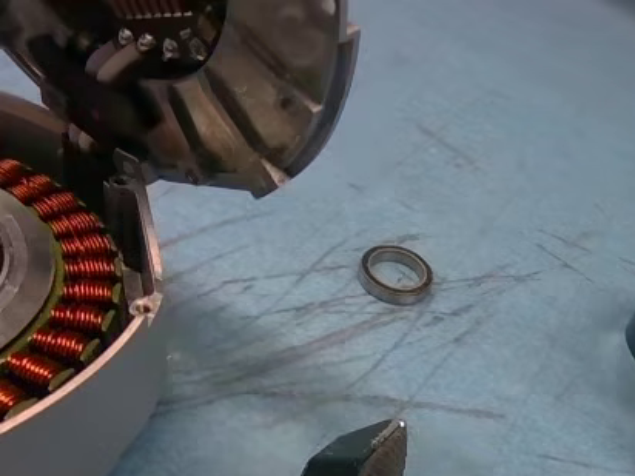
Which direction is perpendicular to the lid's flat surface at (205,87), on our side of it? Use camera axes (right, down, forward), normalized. (-0.30, 0.51, -0.80)
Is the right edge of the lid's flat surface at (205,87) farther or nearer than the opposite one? nearer
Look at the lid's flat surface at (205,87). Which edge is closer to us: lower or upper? the upper edge
